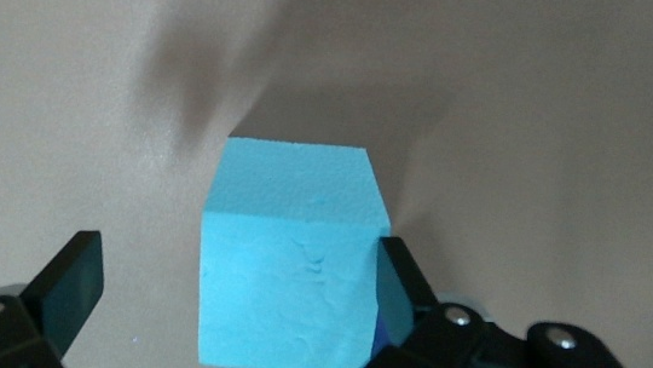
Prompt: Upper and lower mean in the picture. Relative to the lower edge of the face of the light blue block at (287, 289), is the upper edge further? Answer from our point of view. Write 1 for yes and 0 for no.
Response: 0

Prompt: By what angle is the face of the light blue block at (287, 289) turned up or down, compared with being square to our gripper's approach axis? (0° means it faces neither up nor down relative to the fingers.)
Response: down by 10°

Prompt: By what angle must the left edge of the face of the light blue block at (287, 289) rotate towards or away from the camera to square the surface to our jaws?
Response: turn it towards the camera by 2°

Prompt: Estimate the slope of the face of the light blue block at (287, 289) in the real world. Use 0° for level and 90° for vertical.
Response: 1°

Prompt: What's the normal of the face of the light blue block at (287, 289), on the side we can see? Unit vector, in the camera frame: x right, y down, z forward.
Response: x=0.08, y=0.45, z=-0.89

